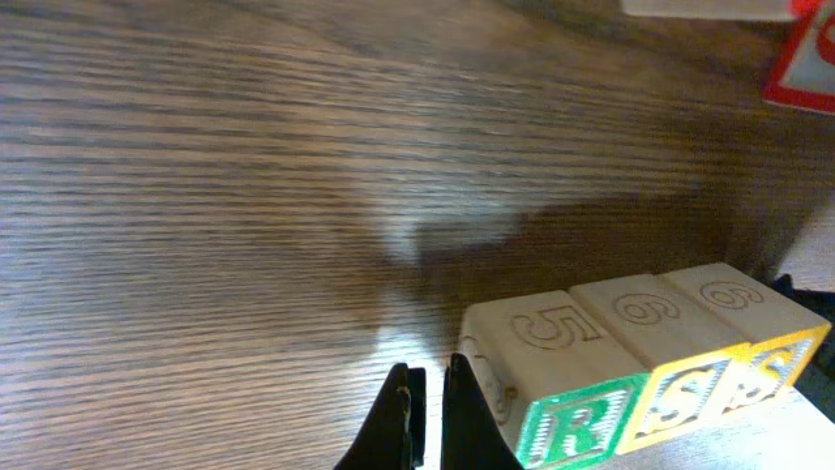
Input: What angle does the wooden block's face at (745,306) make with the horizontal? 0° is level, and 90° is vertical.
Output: 86°.
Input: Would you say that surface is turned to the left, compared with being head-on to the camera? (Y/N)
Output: N
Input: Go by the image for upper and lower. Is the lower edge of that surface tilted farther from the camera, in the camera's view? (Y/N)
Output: N
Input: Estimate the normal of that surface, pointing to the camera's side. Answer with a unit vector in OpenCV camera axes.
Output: (0.09, -0.86, -0.50)
